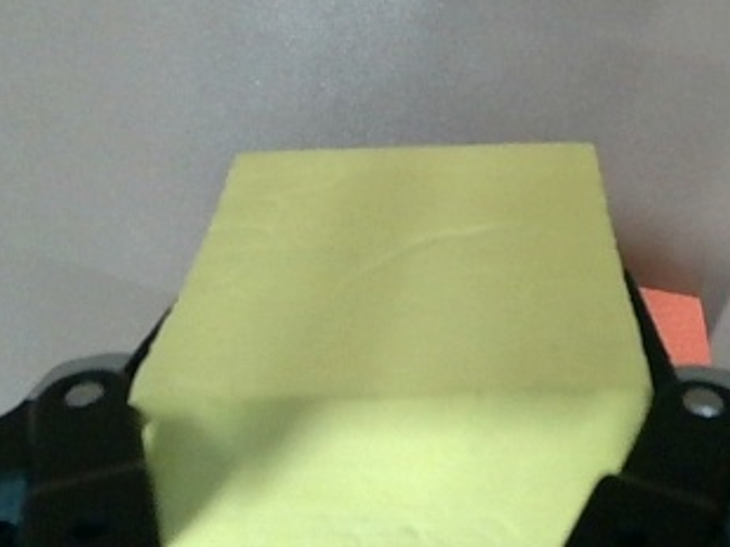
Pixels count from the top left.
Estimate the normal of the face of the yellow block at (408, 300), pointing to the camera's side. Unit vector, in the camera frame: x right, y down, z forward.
x=-0.07, y=-0.78, z=-0.62
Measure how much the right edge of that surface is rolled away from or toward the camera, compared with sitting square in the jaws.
Away from the camera by 1°
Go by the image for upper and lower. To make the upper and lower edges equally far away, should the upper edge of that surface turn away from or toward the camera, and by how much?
Turn it toward the camera by 50°
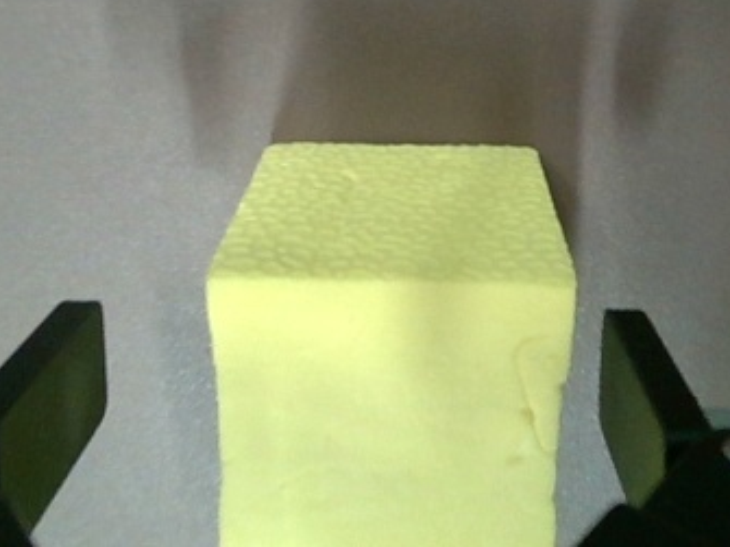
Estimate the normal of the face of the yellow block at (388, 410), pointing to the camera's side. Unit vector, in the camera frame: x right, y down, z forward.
x=-0.05, y=0.48, z=-0.88
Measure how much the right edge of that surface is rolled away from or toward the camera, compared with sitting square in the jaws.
0°
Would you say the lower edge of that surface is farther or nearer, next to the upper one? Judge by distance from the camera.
Farther
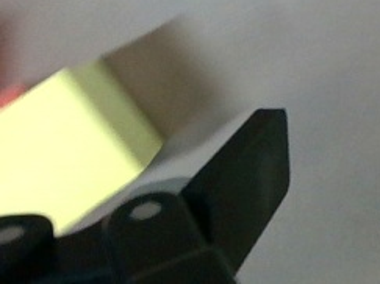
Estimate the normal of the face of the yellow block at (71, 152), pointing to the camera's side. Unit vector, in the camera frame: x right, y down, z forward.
x=-0.10, y=0.22, z=-0.97
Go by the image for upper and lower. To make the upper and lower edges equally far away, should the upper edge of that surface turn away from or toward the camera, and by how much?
Turn it away from the camera by 13°
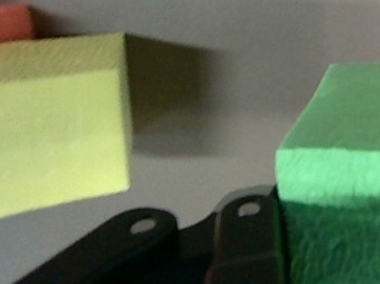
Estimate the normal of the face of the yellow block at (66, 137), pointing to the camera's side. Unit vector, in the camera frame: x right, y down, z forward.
x=0.09, y=0.45, z=-0.89
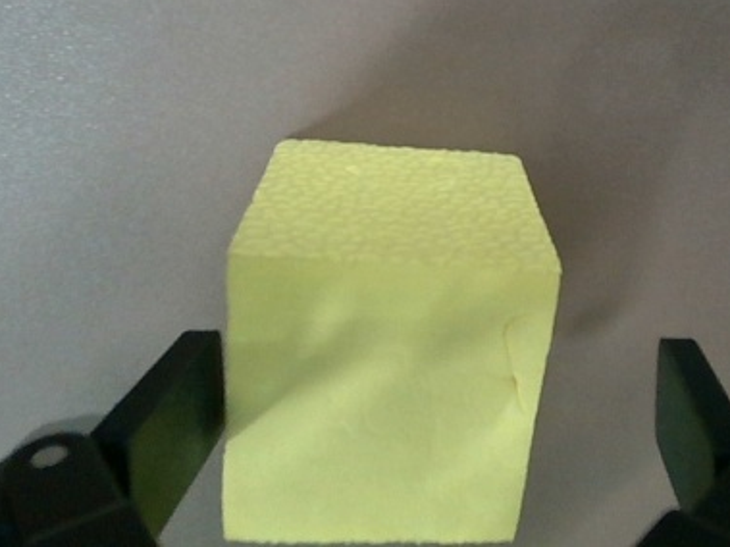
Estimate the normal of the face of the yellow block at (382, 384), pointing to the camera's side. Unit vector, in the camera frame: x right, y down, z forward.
x=-0.04, y=0.45, z=-0.89
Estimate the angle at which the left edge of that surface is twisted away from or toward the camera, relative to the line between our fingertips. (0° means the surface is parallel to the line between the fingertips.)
Toward the camera by 6°
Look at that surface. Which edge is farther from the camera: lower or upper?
The lower edge
